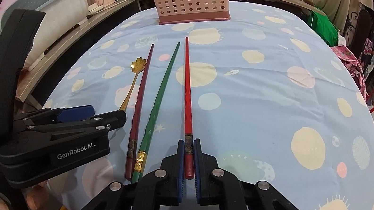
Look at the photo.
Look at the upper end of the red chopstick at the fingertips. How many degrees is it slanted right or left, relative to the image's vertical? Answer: Left by 1°
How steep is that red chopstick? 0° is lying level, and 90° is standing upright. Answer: 2°
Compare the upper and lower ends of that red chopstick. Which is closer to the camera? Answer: Lower
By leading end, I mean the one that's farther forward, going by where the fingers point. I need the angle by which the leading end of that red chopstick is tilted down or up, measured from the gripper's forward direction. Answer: Up by 36°
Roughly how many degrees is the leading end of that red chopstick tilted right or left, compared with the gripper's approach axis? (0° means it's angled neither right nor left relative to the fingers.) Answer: Left by 2°
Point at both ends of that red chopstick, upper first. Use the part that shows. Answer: column 186, row 36 and column 189, row 179
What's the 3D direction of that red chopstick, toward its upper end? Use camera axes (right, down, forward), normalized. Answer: x=-0.01, y=-0.76, z=0.65
